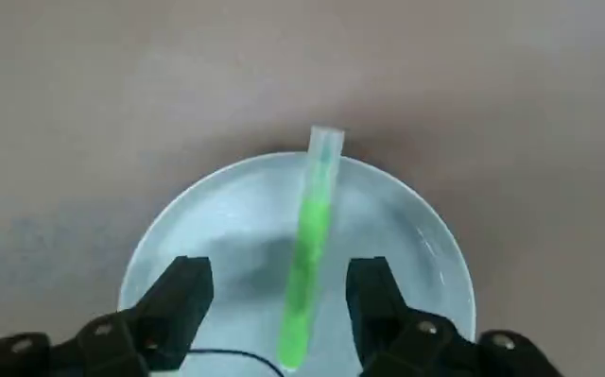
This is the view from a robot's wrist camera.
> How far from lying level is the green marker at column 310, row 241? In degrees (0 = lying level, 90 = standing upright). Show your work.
Ends: lower column 285, row 368; upper column 331, row 129
Axis, upper to lower (right, down, forward): [-0.18, 0.96, 0.23]
Up: [0.04, 0.16, -0.99]
Result: 4 deg
